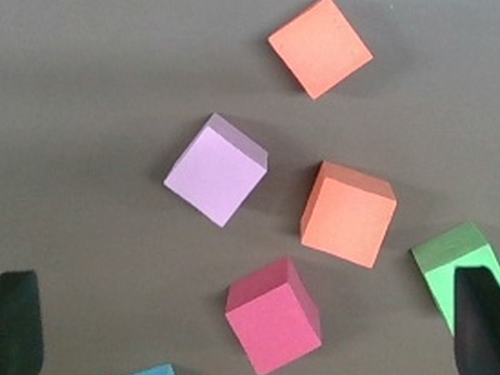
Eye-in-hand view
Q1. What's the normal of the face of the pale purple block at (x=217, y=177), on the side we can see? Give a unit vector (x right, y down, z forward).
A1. (-0.09, 0.28, -0.95)

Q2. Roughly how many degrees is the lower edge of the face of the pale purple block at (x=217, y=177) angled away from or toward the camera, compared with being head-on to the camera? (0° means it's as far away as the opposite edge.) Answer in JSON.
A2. {"direction": "away", "degrees": 16}

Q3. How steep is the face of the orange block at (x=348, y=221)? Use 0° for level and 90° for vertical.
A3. 1°.

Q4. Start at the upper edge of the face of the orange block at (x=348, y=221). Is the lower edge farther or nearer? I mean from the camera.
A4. Farther.

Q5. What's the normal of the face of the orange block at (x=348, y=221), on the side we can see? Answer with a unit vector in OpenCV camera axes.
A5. (-0.10, 0.29, -0.95)

